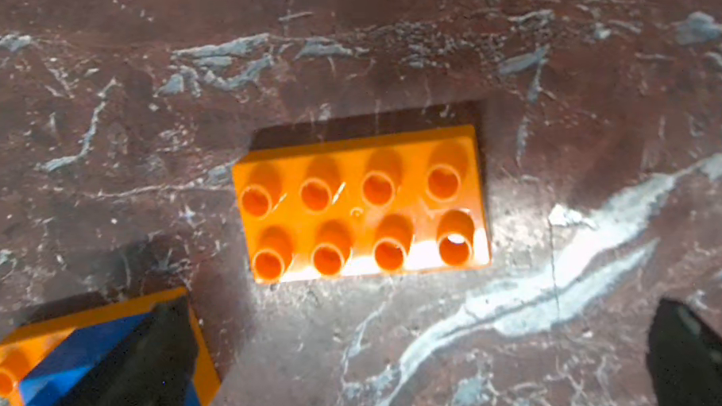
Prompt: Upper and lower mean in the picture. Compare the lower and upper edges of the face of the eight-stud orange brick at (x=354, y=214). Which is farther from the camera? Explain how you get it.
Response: Normal (right, down, forward): x=-0.29, y=0.35, z=-0.89
Result: The lower edge

